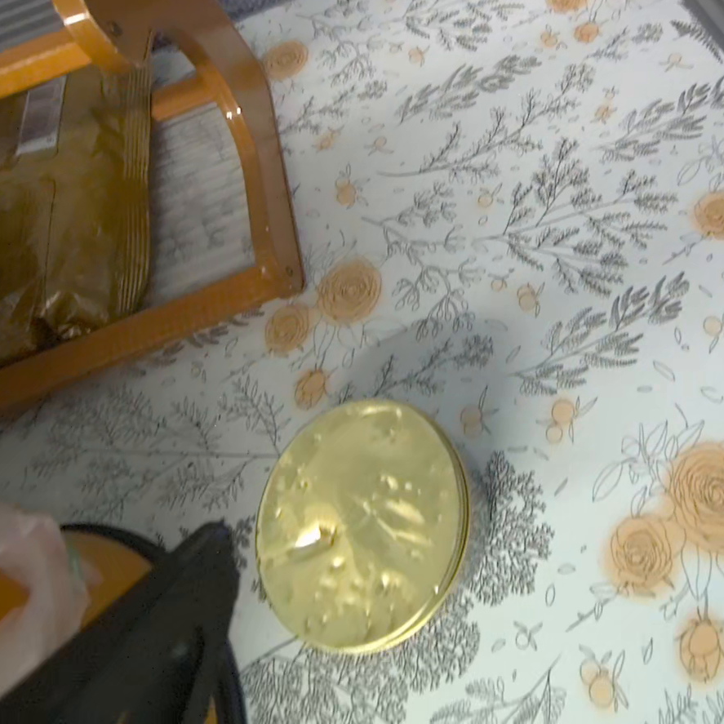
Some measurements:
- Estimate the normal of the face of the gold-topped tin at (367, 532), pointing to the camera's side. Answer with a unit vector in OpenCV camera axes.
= [-0.36, -0.26, -0.90]
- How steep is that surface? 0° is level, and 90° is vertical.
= 3 deg
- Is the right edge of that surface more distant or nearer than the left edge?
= Nearer
